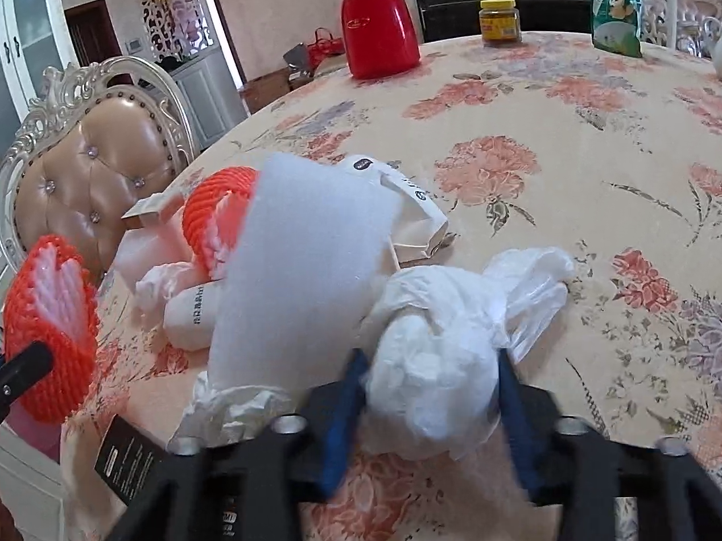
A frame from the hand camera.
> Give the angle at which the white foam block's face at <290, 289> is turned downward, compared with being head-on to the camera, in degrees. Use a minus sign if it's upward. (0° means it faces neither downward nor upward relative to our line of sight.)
9
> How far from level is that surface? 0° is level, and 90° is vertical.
54°
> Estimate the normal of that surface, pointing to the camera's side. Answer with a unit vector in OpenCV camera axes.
(0.04, 0.10, -0.99)
